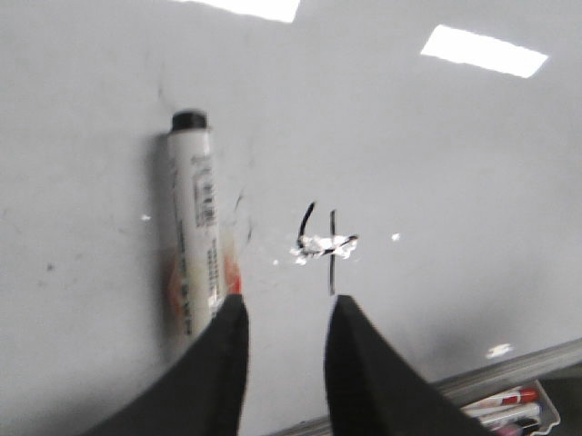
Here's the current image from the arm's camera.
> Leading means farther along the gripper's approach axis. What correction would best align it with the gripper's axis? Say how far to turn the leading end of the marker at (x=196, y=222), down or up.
turn it 74° down
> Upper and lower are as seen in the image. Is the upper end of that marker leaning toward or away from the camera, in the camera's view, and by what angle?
7° toward the camera
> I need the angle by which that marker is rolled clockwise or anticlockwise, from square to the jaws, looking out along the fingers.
8° anticlockwise
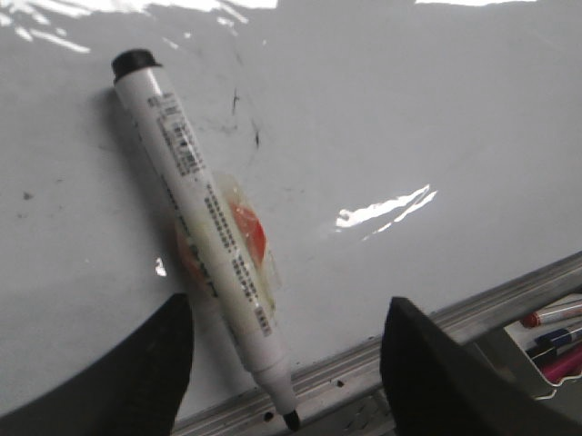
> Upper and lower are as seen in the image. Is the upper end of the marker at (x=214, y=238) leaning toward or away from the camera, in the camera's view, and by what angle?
11° toward the camera
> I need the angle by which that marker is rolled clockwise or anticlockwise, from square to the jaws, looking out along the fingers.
25° anticlockwise
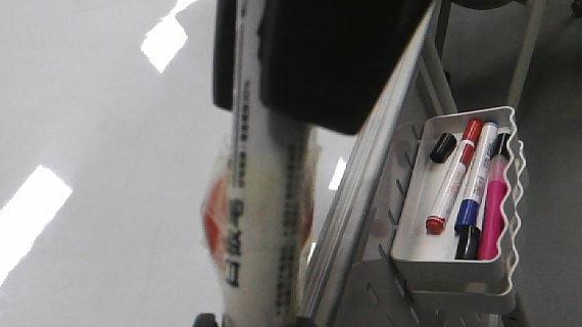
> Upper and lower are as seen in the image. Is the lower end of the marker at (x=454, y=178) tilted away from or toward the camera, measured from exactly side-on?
toward the camera
